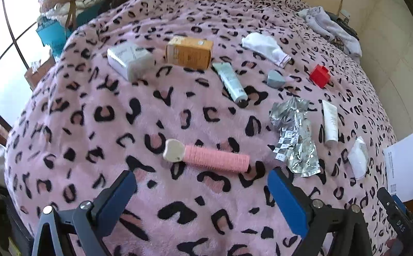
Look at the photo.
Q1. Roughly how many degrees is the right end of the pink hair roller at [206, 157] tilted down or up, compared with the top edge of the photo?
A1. 12° down.

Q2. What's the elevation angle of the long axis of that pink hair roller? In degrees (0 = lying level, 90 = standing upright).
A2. 1°.

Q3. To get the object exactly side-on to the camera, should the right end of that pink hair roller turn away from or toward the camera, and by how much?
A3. Turn it 7° toward the camera.

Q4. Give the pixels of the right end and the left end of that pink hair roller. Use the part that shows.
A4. [249, 165] and [164, 148]

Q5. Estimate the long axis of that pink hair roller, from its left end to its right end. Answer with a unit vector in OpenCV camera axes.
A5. (0.97, 0.22, 0.07)

